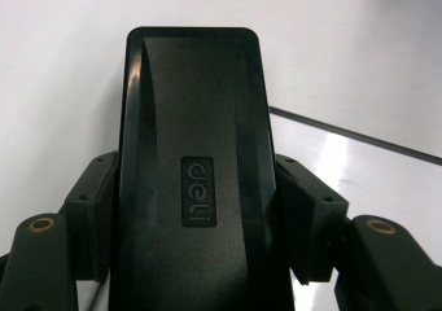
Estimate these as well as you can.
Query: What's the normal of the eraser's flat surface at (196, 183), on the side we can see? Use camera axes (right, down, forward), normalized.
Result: [0.21, -0.35, -0.91]
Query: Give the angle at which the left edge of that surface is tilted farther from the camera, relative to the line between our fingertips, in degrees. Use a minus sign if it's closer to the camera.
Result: -2
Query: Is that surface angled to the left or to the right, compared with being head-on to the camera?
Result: Right.
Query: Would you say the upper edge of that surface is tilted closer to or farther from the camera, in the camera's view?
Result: Farther.
